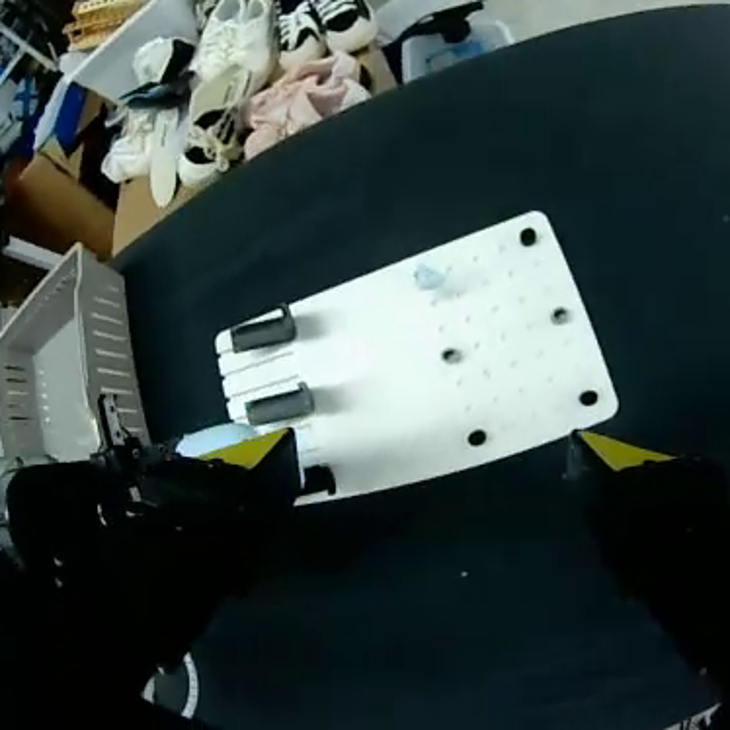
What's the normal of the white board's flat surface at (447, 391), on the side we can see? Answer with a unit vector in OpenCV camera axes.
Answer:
[-0.36, -0.04, -0.93]
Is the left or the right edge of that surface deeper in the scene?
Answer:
the left edge
